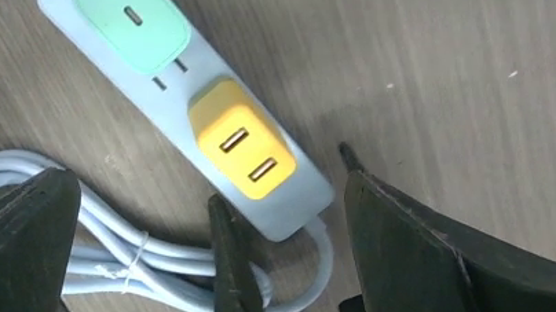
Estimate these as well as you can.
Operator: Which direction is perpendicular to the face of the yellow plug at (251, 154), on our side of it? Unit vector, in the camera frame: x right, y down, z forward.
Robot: x=0.23, y=0.41, z=-0.88
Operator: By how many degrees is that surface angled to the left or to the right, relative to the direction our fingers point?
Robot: To the right by 8 deg.
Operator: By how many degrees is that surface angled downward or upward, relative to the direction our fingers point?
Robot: Upward by 29 deg.
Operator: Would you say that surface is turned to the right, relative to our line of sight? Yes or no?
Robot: Yes.
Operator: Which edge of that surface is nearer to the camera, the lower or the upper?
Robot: The upper edge.
